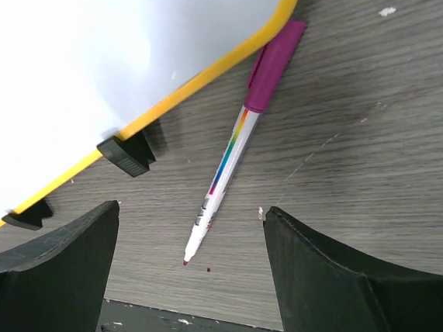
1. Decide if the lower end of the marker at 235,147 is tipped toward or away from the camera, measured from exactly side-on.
away from the camera
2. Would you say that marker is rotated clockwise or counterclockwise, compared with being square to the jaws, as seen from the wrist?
clockwise
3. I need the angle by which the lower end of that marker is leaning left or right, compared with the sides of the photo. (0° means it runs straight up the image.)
left by 23°
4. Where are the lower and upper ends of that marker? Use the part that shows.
184,265 and 291,17
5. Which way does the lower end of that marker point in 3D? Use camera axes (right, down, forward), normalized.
(-0.33, 0.79, 0.52)
